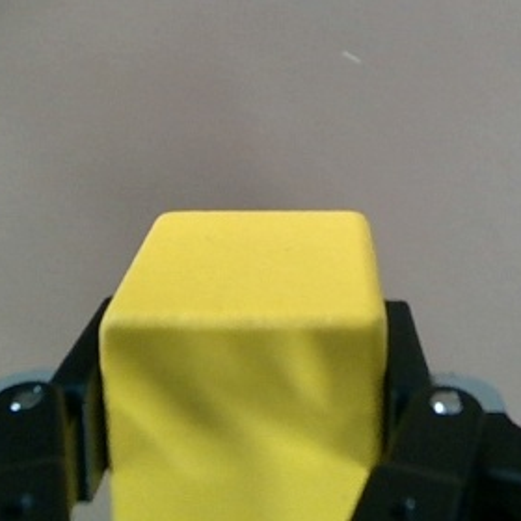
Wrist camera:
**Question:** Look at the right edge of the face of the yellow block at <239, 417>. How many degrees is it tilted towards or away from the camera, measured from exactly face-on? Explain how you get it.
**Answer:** Normal (right, down, forward): (-0.06, 0.36, -0.93)
Result: Towards by 5 degrees.

